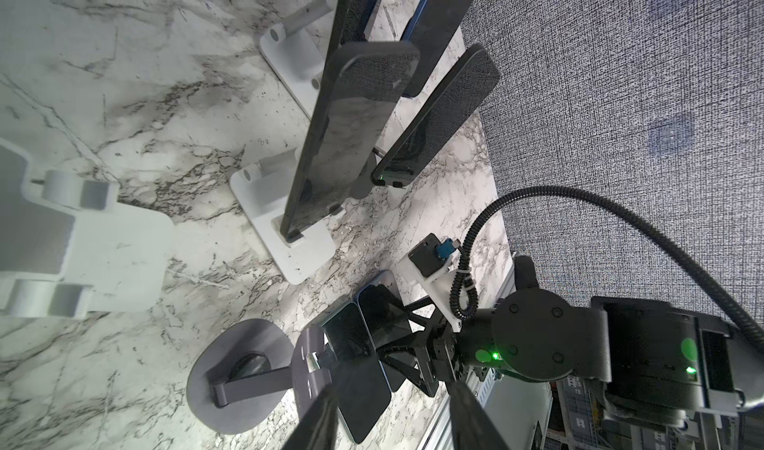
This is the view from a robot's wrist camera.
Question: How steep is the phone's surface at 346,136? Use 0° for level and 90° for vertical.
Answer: 61°.

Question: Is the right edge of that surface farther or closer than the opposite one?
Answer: Farther.

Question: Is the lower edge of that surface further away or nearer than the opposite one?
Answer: Further away.

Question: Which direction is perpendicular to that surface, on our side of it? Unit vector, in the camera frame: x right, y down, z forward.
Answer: [0.69, 0.72, -0.11]

